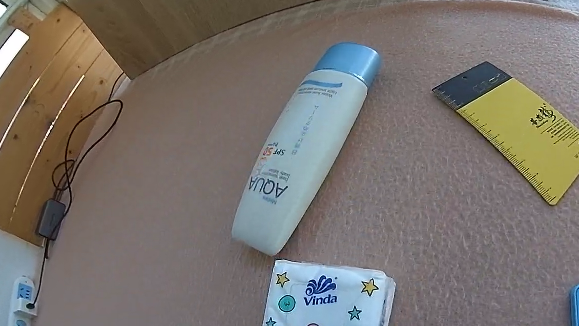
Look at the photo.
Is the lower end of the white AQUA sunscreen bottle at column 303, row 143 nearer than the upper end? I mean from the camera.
Yes.
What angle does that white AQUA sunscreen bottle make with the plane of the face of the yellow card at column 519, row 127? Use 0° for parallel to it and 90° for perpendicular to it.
3 degrees.
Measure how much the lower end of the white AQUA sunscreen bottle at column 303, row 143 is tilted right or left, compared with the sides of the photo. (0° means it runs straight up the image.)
28 degrees left.
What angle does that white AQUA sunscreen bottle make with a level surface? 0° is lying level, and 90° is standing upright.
3 degrees.
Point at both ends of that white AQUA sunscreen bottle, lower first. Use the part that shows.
column 253, row 247 and column 361, row 43
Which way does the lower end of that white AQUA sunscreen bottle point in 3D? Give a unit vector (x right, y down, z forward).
[-0.43, 0.87, -0.26]
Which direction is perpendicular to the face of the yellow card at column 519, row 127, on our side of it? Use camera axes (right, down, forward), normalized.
[-0.50, -0.52, -0.69]
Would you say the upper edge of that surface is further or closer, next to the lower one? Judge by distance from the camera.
Further.
